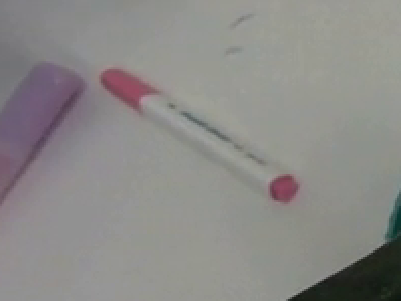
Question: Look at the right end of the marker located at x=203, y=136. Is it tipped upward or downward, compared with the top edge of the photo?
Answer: Down.

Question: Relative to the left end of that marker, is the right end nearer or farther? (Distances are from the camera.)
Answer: Nearer.

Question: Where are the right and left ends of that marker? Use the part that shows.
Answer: x=296, y=194 and x=102, y=72

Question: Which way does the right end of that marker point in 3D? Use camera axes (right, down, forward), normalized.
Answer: (0.65, 0.47, -0.60)

